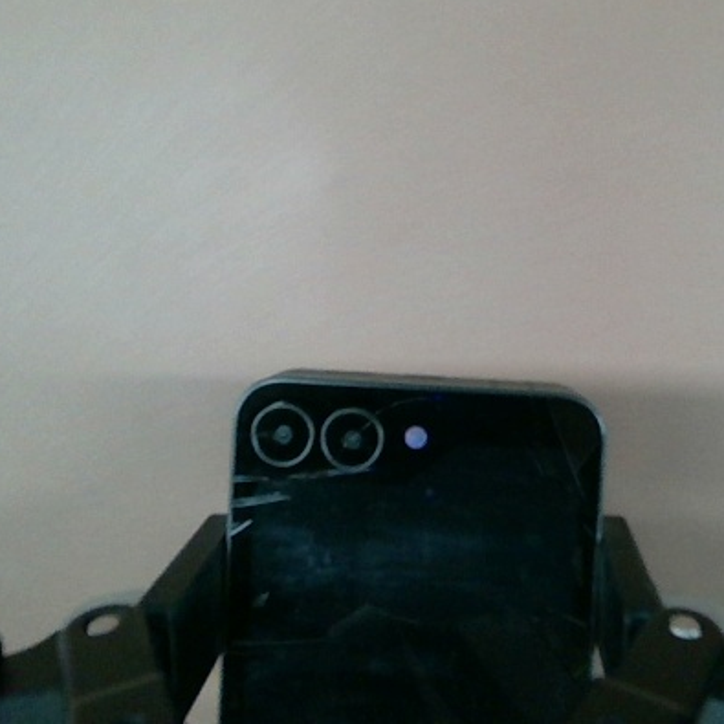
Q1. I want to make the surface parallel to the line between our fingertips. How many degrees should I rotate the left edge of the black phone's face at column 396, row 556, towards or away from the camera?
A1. Turn it 3° away from the camera

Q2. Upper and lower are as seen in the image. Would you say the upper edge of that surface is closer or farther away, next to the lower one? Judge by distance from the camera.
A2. Closer

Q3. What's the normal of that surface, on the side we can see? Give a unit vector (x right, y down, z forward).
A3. x=-0.09, y=0.10, z=-0.99

